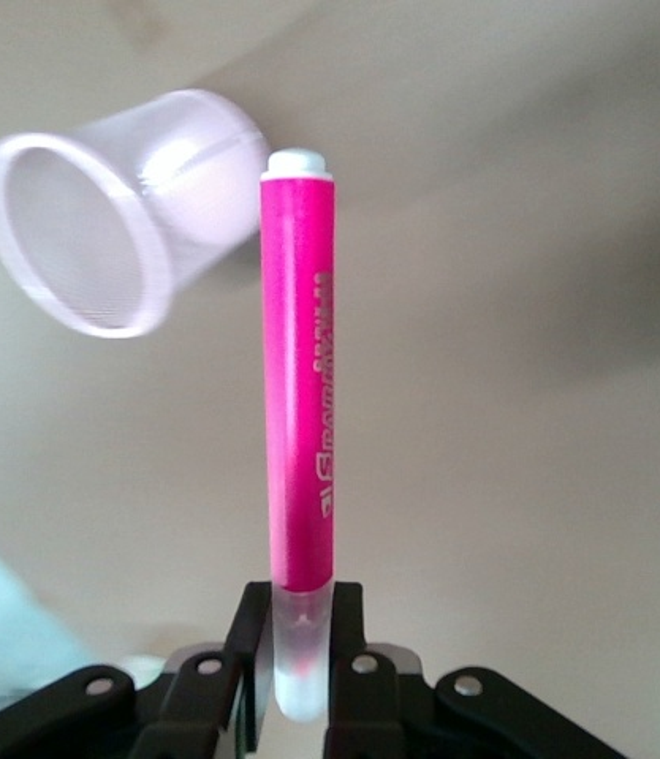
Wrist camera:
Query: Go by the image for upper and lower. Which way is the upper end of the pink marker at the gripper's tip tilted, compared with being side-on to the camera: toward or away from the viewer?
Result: toward
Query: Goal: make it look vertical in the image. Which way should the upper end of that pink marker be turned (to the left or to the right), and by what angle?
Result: turn it 1 degree right
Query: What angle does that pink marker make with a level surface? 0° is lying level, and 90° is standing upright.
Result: 19 degrees
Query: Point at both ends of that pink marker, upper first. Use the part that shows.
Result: column 296, row 149 and column 303, row 720
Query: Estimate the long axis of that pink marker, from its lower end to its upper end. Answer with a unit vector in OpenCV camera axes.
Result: (0.00, -0.96, -0.29)
